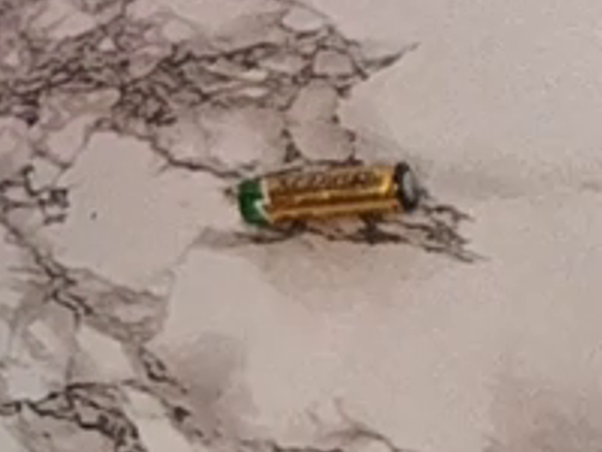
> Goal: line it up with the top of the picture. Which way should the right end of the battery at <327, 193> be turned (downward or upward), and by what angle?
turn it down by 7 deg
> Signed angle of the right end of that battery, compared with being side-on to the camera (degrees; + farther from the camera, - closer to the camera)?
-25
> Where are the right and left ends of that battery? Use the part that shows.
<416, 184> and <239, 205>
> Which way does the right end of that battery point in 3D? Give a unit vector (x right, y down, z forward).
(0.89, -0.12, -0.44)
